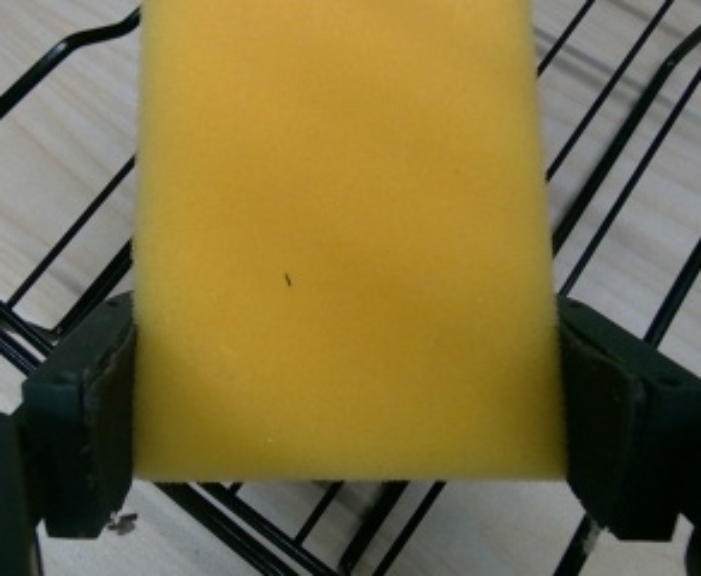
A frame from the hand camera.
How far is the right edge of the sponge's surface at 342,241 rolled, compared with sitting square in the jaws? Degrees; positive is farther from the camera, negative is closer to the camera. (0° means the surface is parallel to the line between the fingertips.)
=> 0
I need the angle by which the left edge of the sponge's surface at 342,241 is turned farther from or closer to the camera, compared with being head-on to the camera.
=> Closer by 6°
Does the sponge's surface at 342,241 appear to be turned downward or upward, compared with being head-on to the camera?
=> Up
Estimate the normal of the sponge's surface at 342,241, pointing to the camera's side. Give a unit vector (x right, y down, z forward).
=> (0.11, -0.09, -0.99)
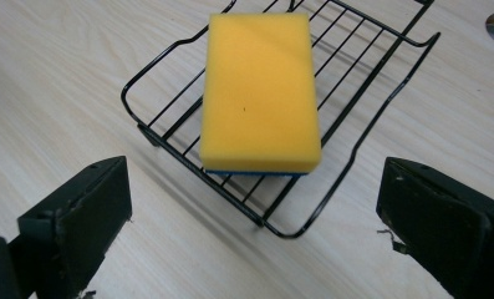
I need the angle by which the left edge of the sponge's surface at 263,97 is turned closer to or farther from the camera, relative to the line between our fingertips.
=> Farther by 3°
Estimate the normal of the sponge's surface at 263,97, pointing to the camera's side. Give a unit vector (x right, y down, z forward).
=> (0.01, -0.35, -0.94)
